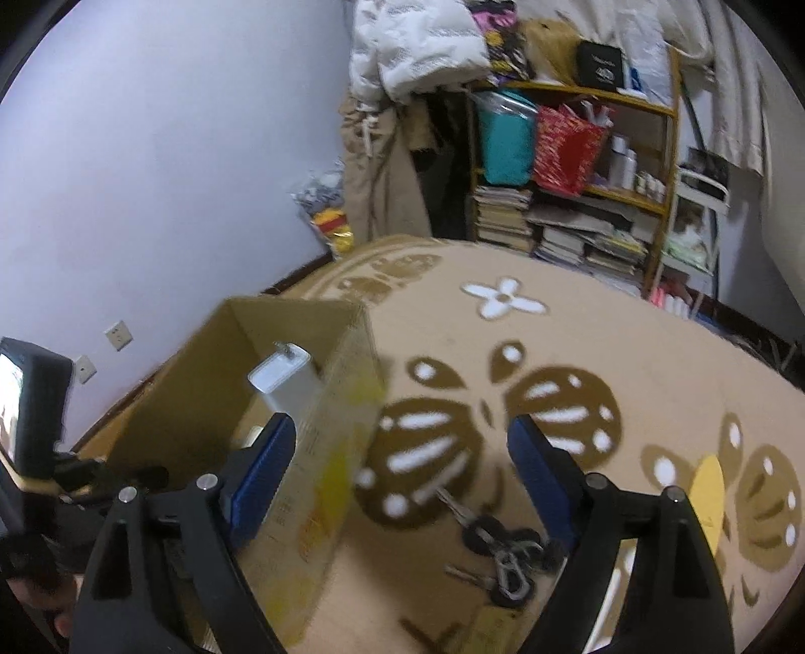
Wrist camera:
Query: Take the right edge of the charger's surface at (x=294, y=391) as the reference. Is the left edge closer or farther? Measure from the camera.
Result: closer
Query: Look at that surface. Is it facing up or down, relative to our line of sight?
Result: down
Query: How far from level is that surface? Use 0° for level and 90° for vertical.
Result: 89 degrees
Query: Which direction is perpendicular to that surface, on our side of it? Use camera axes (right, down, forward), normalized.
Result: [0.69, 0.39, -0.61]
